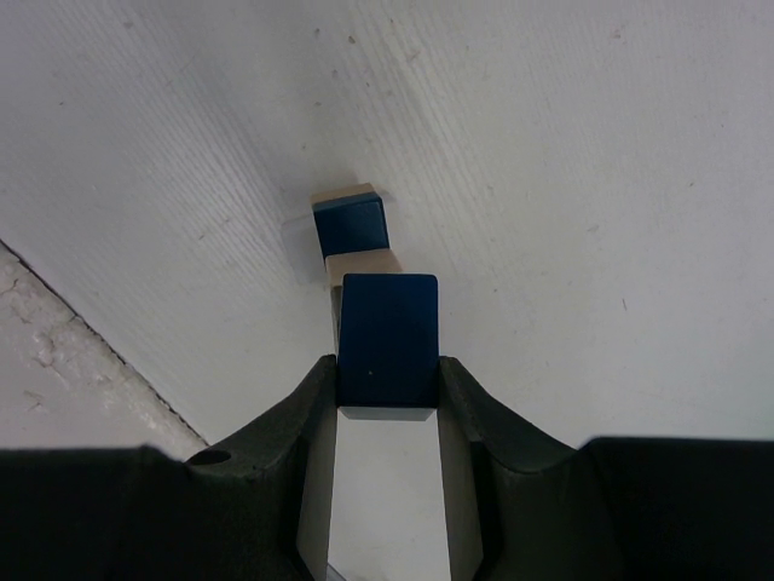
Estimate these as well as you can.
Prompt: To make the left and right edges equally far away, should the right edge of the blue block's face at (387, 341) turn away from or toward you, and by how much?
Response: Turn it 1 degree toward me

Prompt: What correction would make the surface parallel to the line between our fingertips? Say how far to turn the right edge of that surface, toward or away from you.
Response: Turn it 2 degrees toward me

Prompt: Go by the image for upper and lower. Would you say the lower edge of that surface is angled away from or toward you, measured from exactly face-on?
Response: Toward me

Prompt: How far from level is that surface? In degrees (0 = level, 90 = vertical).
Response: 45 degrees

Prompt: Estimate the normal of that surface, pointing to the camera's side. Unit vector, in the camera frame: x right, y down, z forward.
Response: (0.01, -0.33, -0.94)

